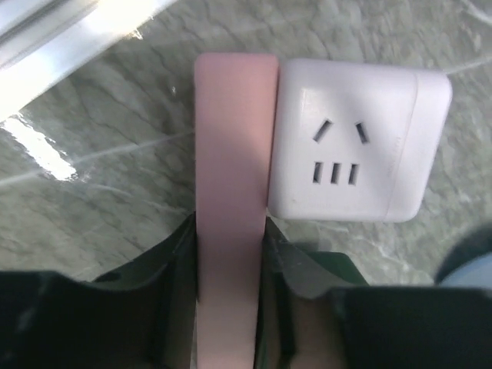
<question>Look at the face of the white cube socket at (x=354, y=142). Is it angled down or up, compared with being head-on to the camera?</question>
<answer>down</answer>
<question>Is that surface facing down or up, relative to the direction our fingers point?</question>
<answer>up</answer>
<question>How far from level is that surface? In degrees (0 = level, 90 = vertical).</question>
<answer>15 degrees</answer>
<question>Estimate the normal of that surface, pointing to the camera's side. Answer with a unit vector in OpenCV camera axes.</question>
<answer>[0.04, 0.36, -0.93]</answer>
